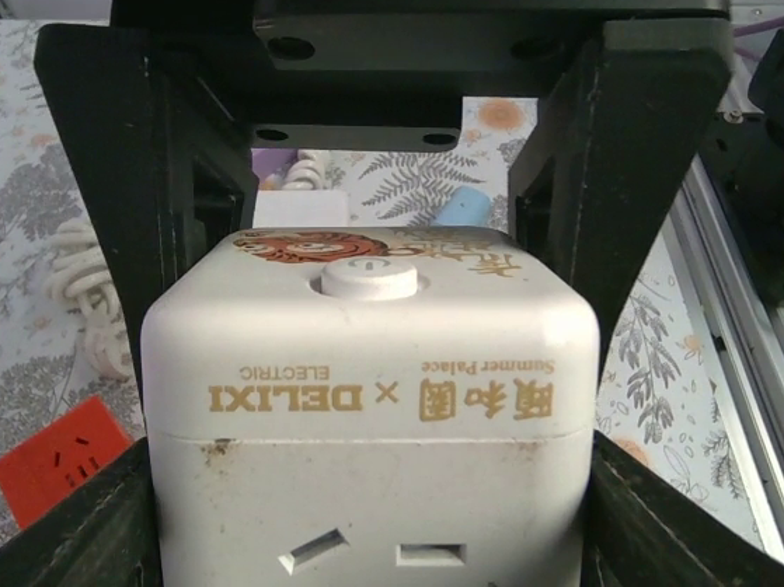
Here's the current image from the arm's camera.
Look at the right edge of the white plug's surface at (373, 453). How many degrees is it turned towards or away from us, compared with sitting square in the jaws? 1° away
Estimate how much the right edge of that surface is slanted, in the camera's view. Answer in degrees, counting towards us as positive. -2
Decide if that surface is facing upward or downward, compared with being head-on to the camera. down
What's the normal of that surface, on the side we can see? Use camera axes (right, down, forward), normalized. [0.06, 0.28, -0.96]
